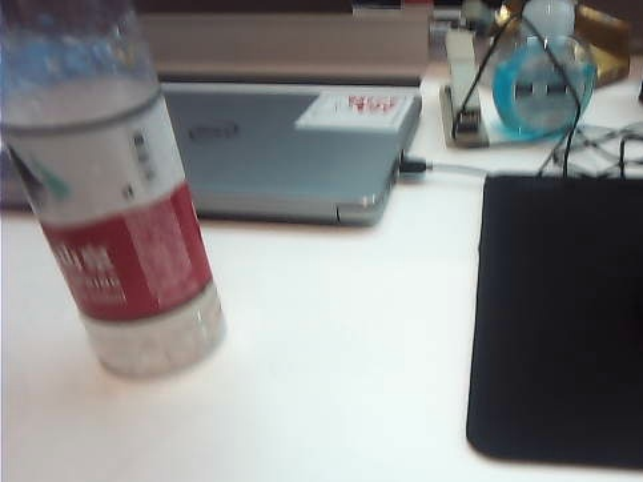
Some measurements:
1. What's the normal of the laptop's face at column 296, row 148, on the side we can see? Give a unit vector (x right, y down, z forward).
[-0.12, -0.86, -0.50]
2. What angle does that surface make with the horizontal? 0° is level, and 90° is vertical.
0°
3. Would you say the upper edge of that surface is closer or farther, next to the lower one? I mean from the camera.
farther
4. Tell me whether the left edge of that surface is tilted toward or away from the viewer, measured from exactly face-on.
away from the viewer
